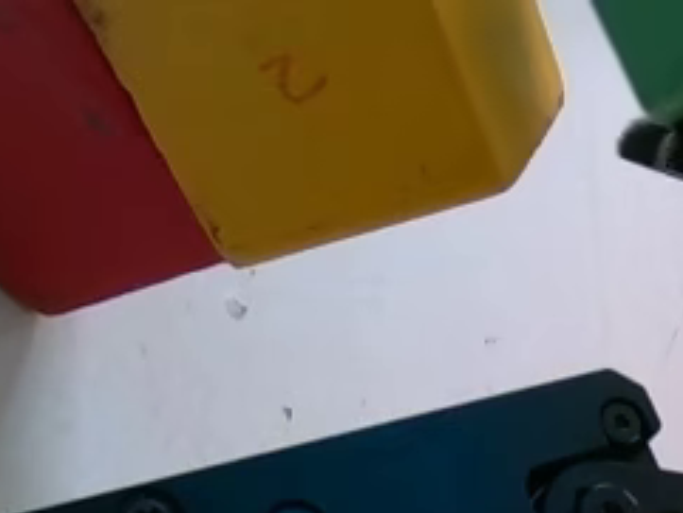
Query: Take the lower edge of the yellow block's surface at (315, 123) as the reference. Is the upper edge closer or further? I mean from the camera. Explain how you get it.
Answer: Normal (right, down, forward): x=-0.29, y=0.52, z=-0.80
Result: closer
